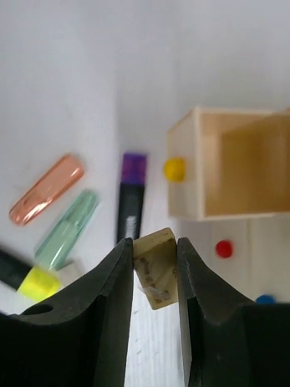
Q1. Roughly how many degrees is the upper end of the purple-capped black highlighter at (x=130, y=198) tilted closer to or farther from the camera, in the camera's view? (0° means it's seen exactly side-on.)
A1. 0 degrees

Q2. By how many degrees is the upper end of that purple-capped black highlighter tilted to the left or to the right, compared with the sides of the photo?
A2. 6 degrees right

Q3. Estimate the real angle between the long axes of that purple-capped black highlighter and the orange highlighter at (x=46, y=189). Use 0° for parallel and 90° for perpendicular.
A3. 38 degrees

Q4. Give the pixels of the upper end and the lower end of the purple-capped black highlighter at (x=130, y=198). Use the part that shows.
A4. (x=135, y=153) and (x=126, y=242)

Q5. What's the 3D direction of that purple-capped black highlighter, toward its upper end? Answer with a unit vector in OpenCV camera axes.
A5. (0.10, -0.99, 0.02)

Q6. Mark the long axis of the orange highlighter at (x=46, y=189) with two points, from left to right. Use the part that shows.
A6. (x=13, y=222) and (x=77, y=158)

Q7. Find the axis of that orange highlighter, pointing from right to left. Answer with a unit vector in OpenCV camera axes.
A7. (-0.68, 0.72, -0.14)

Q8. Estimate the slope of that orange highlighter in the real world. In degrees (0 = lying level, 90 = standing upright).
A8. 2 degrees

